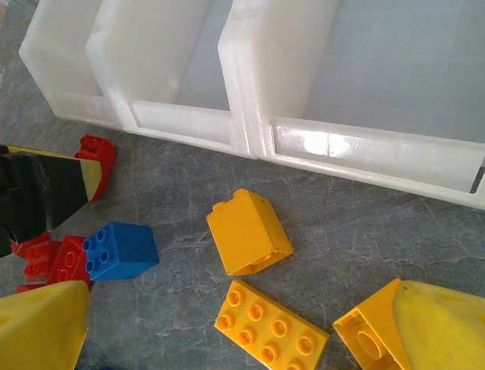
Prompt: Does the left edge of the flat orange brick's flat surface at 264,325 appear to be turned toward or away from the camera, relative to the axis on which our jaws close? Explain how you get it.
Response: Normal (right, down, forward): x=-0.47, y=-0.27, z=-0.84
Line between the fingertips: x=1.00, y=0.00, z=0.00
Result: Away from the camera

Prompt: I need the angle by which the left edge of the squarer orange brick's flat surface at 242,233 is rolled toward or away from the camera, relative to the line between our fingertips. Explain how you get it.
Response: Normal (right, down, forward): x=-0.49, y=-0.24, z=-0.84
Line between the fingertips: x=1.00, y=0.00, z=0.00
Result: Away from the camera by 30 degrees

